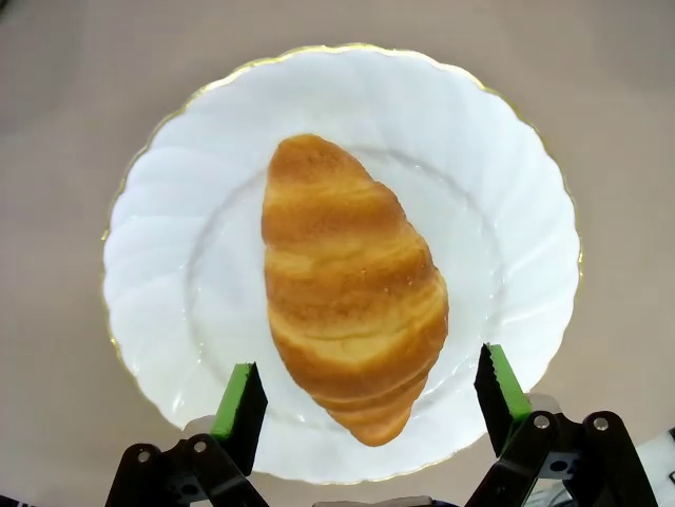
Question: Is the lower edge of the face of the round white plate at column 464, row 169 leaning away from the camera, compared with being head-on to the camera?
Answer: Yes

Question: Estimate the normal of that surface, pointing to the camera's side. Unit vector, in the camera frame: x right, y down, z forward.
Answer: [0.06, 0.38, -0.92]

